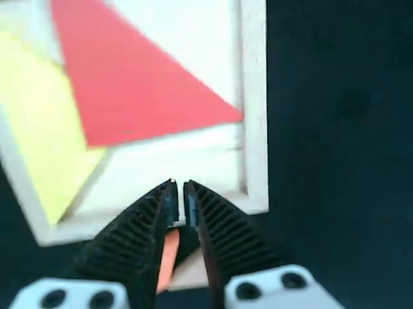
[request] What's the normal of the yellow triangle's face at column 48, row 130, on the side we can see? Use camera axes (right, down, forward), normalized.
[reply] (0.13, 0.43, -0.89)
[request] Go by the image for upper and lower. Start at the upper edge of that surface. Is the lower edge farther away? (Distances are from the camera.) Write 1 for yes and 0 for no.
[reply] 1
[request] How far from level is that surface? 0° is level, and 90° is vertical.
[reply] 0 degrees
